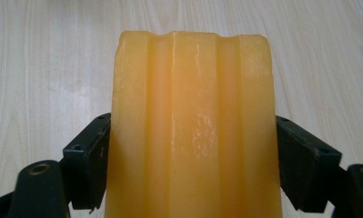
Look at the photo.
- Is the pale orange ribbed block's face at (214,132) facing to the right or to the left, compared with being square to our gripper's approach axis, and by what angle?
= 5° to the right
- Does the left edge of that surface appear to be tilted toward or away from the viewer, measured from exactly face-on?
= toward the viewer
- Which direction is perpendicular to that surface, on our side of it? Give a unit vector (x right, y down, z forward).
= [0.14, -0.17, -0.98]
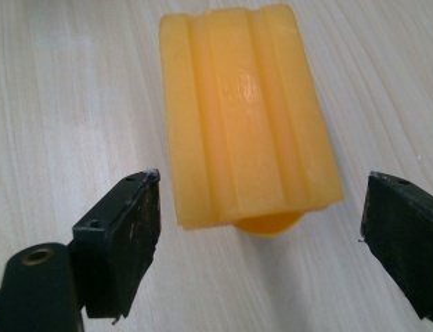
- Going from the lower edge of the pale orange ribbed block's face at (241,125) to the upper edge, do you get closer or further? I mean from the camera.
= further
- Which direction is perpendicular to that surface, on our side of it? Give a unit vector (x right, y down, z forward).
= [-0.02, -0.29, -0.96]
